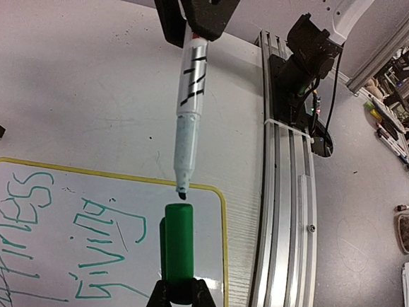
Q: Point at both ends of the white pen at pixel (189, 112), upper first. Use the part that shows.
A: (197, 25) and (181, 199)
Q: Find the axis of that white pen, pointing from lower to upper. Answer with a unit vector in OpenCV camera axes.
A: (0.09, -0.99, 0.06)
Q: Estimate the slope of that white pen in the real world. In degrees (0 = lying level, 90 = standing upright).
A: 28 deg.
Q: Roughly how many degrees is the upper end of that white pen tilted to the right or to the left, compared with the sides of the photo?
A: 5 deg to the right.
